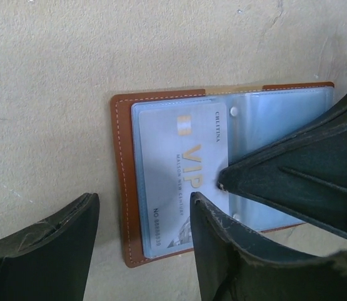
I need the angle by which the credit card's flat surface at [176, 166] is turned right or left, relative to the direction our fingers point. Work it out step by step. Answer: Normal (right, down, forward): [0.32, 0.16, -0.93]
Fingers: [-0.04, -0.73, 0.68]
Result: 19 degrees right.
